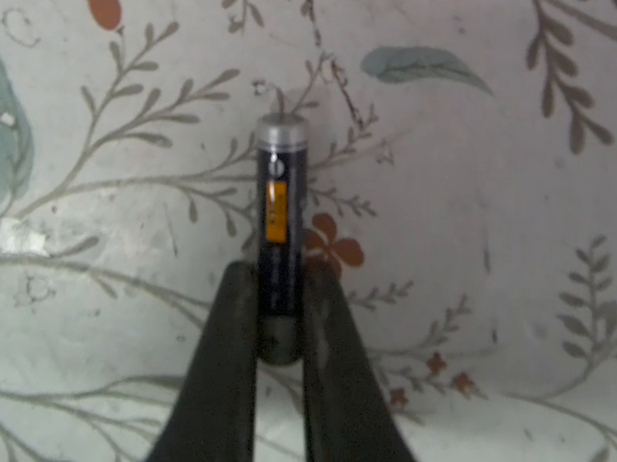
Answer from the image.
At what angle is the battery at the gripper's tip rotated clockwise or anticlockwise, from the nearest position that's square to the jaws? 1° clockwise
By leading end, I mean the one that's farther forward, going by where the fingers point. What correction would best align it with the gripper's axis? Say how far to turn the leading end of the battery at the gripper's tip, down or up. turn it 63° down
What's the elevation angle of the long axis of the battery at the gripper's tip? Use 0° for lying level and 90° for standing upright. 4°
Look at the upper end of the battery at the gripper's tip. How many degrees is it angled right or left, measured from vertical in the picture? 0°
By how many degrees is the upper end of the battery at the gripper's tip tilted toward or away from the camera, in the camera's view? 24° toward the camera
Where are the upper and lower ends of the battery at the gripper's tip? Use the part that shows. (281,112) and (279,364)
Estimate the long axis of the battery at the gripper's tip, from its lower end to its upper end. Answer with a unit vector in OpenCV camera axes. x=0.02, y=-0.92, z=-0.39
